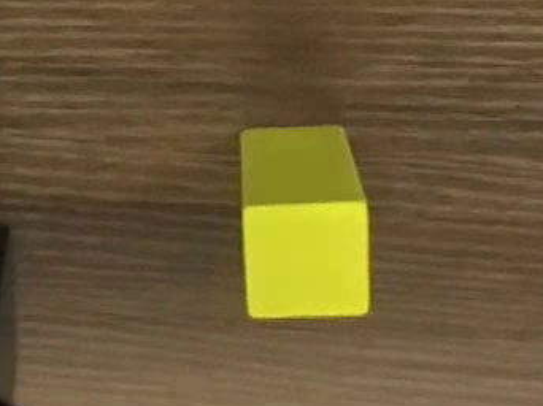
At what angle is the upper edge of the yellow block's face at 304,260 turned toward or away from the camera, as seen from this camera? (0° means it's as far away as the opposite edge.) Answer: Toward by 26 degrees.
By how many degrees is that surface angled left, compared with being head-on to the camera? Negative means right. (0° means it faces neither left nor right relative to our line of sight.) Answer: 0
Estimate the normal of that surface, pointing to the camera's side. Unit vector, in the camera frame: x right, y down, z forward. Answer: (-0.03, 0.39, -0.92)
